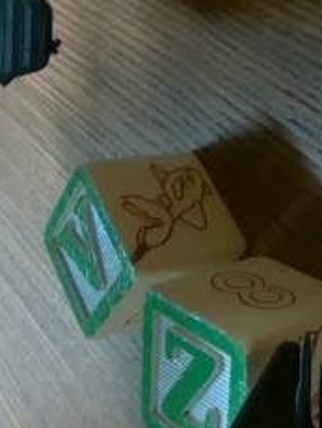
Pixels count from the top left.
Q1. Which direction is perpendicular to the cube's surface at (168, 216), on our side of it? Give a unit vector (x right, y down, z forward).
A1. [0.35, -0.54, -0.76]

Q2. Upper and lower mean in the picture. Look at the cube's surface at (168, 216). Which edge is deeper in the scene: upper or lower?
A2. The upper edge.

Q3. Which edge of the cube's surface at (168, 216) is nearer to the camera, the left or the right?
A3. The left edge.

